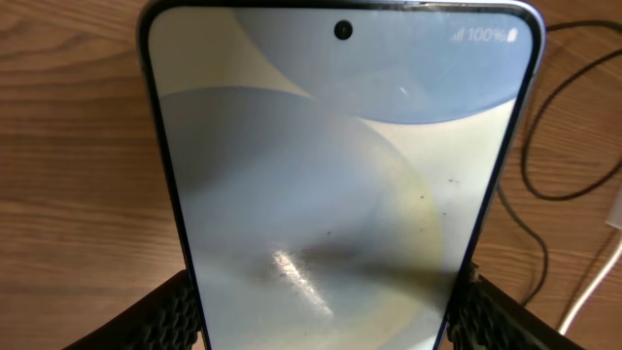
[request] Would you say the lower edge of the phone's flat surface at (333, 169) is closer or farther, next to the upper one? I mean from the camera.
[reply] farther
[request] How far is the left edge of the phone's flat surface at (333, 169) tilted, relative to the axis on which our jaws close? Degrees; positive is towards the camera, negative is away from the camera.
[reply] -1
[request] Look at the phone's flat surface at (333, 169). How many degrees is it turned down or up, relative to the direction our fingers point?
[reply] down by 3°
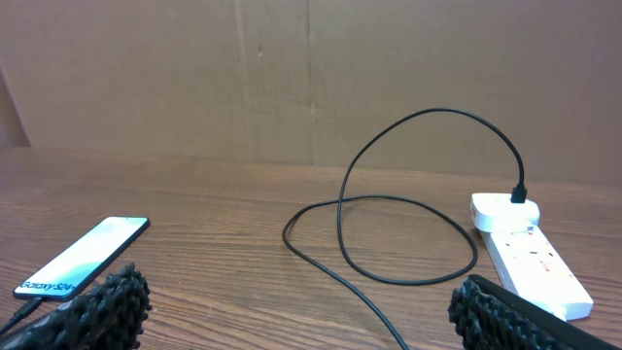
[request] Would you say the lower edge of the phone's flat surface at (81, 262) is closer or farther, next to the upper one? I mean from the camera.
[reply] closer
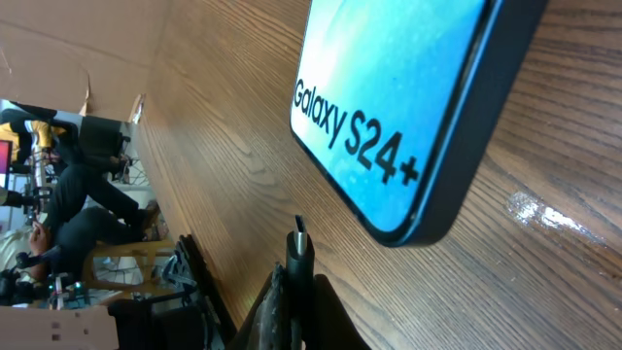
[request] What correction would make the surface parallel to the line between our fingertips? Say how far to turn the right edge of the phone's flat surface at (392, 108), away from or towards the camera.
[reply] turn it away from the camera by 65°
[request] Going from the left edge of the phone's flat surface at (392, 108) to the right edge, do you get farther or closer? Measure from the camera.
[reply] closer
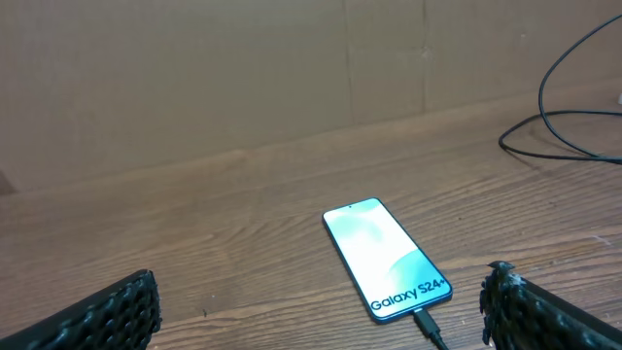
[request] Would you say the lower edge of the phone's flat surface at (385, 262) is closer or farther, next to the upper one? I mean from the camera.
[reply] closer
